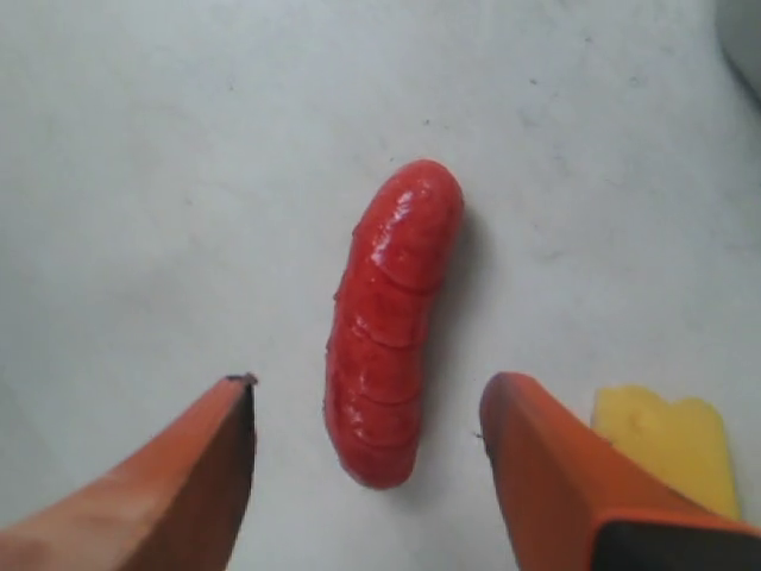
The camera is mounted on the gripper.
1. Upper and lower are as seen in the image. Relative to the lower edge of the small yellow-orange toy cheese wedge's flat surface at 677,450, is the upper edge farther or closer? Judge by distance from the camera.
Farther.
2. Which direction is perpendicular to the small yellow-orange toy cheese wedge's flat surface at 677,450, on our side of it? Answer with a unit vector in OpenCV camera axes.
[0.00, -0.55, -0.83]
